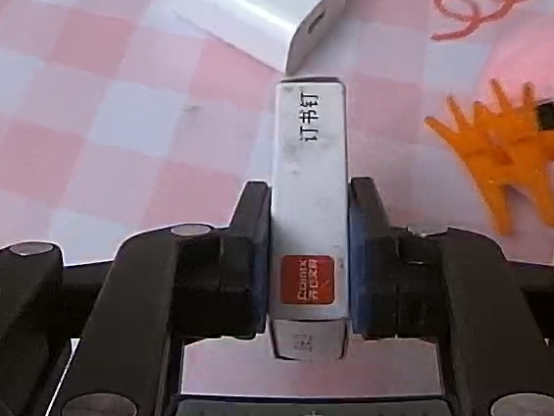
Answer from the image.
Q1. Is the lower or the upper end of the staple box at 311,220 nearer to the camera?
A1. Lower

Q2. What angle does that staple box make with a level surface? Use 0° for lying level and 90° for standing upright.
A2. 3°

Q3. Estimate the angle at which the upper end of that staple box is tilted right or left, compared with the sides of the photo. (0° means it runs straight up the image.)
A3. 0°

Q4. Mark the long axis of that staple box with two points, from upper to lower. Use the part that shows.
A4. 310,78 and 311,360

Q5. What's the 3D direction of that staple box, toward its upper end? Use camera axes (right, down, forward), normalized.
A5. [0.03, -0.84, 0.53]

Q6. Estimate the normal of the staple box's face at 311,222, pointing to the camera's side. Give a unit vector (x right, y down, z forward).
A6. [-0.01, -0.54, -0.84]

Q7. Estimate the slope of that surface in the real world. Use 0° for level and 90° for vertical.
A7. 7°

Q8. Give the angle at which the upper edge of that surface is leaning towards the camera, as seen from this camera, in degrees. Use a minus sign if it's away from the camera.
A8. -32

